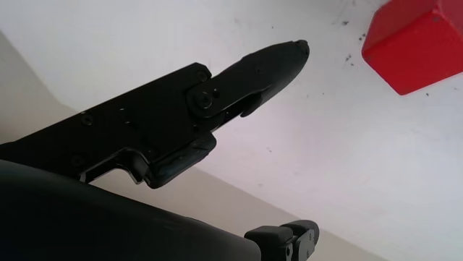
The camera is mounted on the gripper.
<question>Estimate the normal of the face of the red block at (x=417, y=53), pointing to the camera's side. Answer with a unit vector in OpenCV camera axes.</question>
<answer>[-0.45, 0.75, -0.49]</answer>
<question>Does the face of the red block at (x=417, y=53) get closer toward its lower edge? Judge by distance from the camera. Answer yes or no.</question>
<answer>No</answer>
